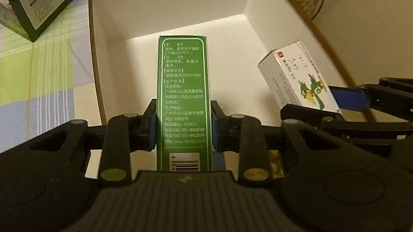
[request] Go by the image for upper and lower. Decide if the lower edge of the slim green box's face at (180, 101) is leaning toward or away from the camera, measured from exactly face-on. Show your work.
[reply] Normal (right, down, forward): [0.11, -0.18, -0.98]
Result: Toward the camera
